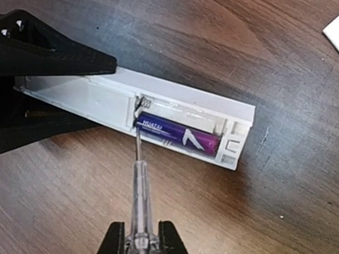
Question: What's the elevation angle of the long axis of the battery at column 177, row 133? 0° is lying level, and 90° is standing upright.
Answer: 4 degrees

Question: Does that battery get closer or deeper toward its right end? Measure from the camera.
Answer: closer

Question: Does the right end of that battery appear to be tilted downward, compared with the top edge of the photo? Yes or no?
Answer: yes

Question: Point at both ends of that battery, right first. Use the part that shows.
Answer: column 218, row 147 and column 137, row 119

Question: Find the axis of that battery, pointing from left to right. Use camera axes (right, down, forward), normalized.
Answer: (0.92, 0.33, -0.19)

